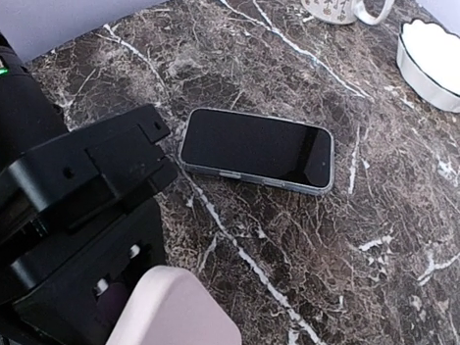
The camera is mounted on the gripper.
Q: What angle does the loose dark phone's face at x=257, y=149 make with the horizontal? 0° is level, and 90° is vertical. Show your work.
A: Normal (right, down, forward): (0.03, -0.47, -0.88)
Up: (0.04, -0.47, -0.88)
Result: 1 degree
